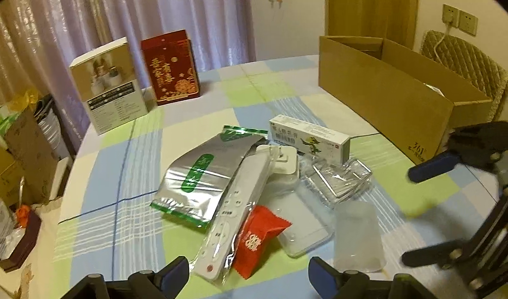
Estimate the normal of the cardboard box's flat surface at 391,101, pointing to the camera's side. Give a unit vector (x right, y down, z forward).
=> (-0.93, 0.31, -0.21)
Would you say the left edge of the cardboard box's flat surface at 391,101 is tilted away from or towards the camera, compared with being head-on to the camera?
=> away
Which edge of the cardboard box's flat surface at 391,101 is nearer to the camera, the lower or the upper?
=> upper
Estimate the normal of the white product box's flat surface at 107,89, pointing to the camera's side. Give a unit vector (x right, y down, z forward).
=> (0.46, 0.52, -0.72)
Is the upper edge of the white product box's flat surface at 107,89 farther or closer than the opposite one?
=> closer
